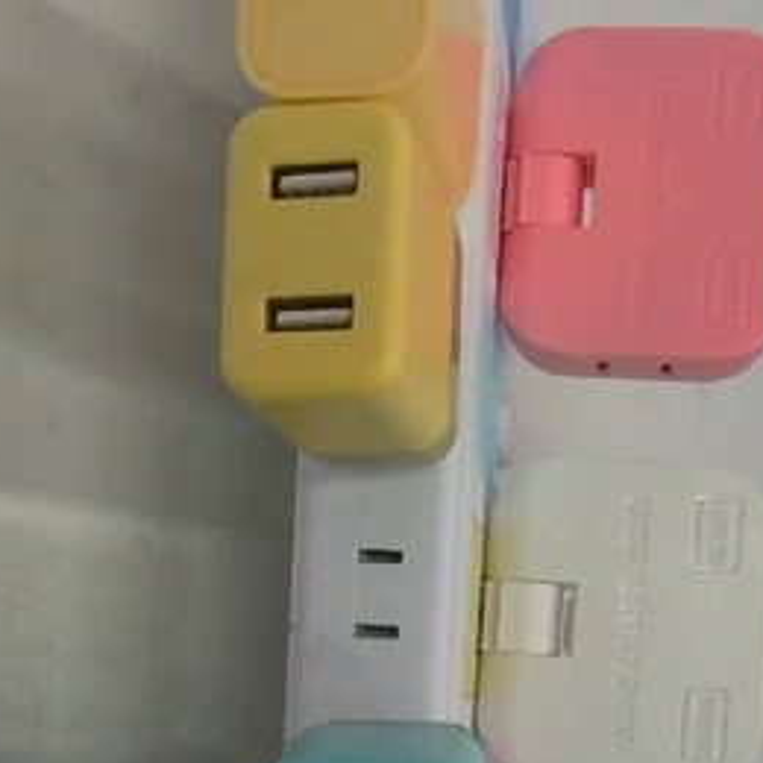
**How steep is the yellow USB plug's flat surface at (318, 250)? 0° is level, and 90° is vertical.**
57°

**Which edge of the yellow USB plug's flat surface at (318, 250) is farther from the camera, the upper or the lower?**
The upper edge

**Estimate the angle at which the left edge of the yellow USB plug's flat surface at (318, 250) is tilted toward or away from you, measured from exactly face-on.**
Away from me by 12°

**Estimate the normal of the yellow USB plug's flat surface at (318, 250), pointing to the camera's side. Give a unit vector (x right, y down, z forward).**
x=-0.14, y=-0.23, z=-0.96

